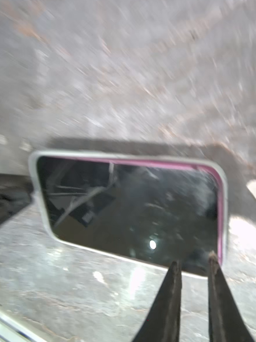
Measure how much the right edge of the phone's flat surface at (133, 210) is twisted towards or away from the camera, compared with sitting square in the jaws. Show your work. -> Normal (right, down, forward): [-0.56, 0.31, -0.77]
Line between the fingertips: [0.95, 0.00, -0.30]
Result: Towards by 17 degrees.
